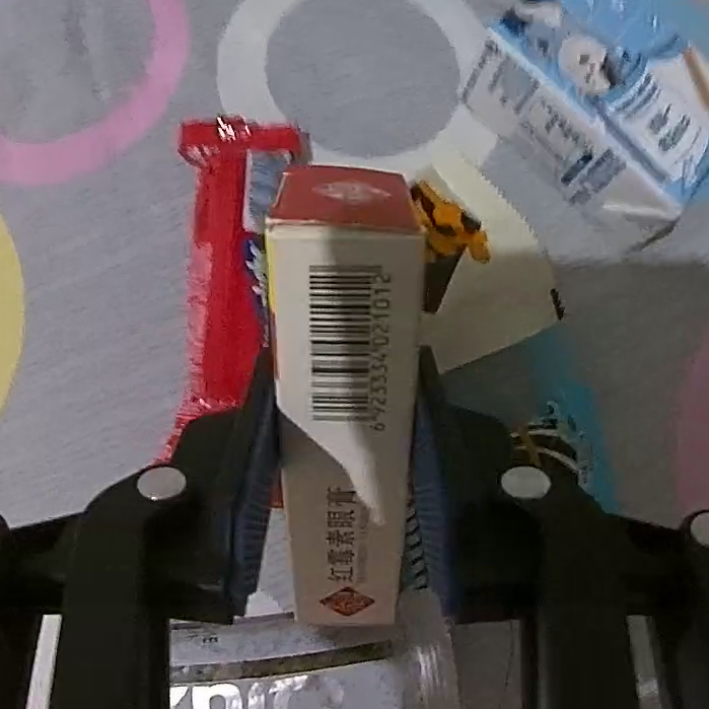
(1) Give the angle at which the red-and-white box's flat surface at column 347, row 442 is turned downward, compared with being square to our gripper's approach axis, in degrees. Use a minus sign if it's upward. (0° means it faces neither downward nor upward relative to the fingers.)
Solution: 3
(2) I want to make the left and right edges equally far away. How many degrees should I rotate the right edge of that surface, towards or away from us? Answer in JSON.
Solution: {"turn": "none", "degrees": 0}
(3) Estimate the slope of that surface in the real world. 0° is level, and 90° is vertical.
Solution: 40 degrees
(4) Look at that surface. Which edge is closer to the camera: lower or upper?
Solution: upper
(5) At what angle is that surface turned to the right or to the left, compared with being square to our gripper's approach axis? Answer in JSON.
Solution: {"direction": "left", "degrees": 1}
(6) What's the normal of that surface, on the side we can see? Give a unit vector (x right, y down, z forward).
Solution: x=0.01, y=0.53, z=-0.85
